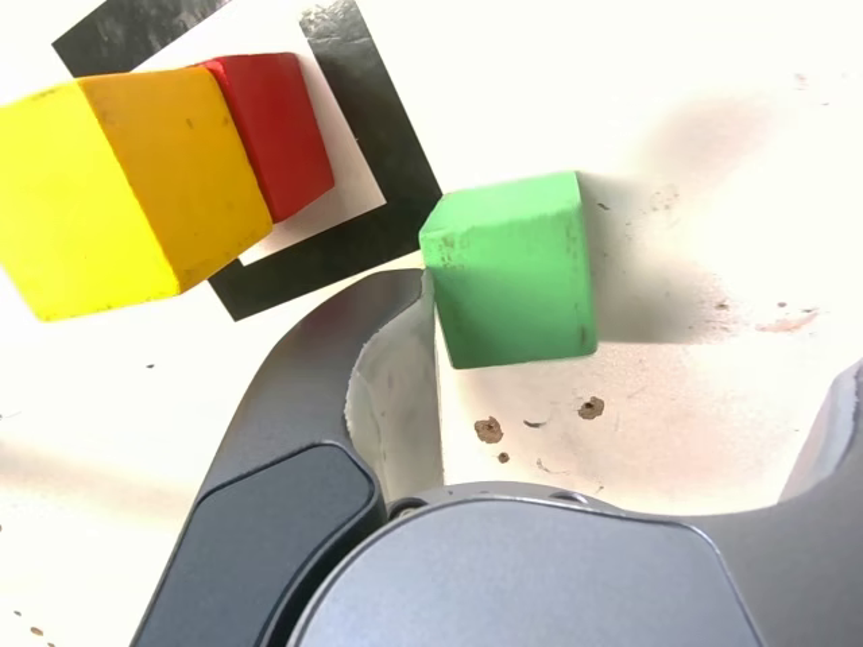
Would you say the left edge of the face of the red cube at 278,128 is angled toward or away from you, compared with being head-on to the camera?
Toward
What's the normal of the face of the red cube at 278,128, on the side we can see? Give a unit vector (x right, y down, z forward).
x=0.95, y=-0.11, z=-0.29
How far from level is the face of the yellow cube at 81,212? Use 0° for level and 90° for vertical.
2°
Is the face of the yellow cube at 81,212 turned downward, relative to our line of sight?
Yes
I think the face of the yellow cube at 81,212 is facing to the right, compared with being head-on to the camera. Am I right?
No
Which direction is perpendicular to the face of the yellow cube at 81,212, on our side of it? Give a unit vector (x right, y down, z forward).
x=-0.16, y=0.47, z=-0.87
